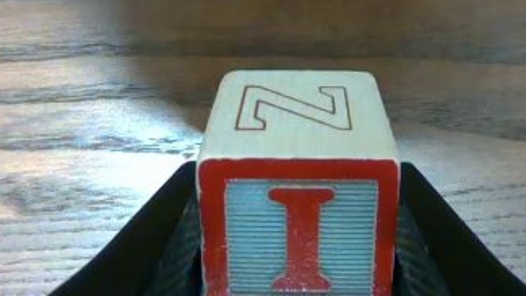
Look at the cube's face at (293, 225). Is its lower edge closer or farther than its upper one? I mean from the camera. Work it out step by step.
Normal (right, down, forward): [-0.06, 0.43, -0.90]
Result: Farther.

